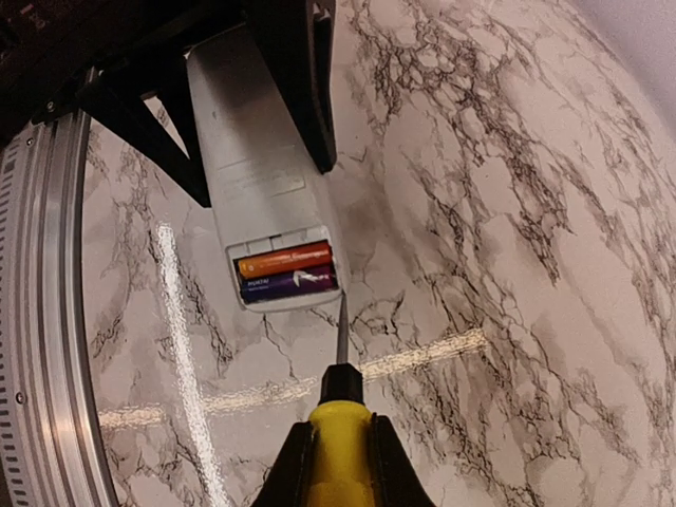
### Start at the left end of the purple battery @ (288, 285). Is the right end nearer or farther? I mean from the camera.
Nearer.

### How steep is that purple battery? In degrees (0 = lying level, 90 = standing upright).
15°.

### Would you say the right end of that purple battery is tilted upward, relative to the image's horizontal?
Yes.

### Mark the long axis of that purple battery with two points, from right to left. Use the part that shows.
(335, 276) and (241, 293)

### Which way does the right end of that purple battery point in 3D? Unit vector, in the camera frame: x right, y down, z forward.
(0.96, -0.20, -0.18)

